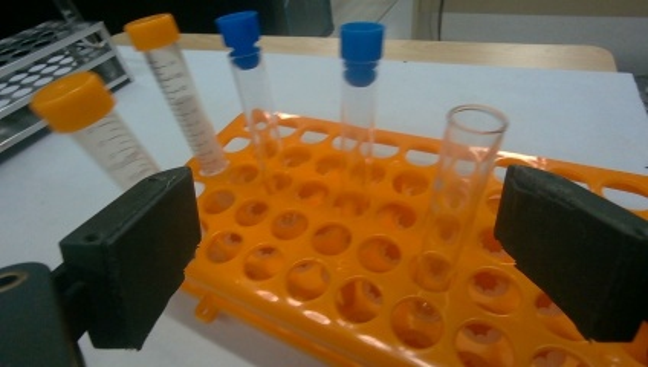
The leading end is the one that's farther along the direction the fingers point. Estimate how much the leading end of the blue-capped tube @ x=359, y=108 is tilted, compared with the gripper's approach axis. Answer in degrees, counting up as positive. -65
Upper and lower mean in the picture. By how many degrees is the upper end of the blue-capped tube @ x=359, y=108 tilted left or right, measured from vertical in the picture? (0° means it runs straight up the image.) right by 2 deg
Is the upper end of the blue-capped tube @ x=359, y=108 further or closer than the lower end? closer
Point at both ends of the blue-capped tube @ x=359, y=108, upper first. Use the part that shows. x=362, y=22 and x=356, y=186
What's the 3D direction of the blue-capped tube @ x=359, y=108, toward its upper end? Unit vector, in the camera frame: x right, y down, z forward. [-0.04, -0.73, -0.68]
